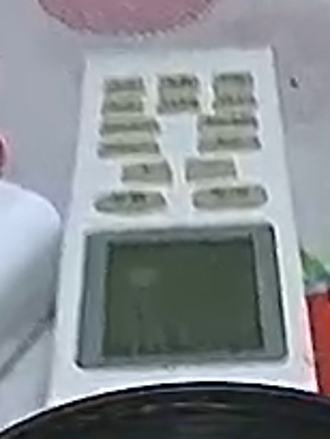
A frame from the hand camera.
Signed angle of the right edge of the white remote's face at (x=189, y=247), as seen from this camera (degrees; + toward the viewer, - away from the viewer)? 3
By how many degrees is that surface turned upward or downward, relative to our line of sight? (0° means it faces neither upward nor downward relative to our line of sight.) 52° up
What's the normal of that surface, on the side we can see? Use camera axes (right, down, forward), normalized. [-0.05, -0.80, -0.60]
